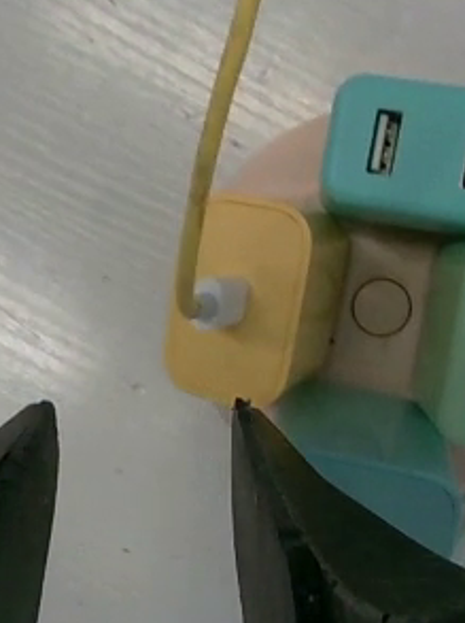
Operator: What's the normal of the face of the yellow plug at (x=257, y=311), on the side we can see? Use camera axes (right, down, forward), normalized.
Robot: x=-0.19, y=0.10, z=-0.98
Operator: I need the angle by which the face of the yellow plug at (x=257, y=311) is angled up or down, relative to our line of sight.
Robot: 6° down
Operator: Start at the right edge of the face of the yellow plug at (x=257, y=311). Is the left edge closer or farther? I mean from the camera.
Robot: farther
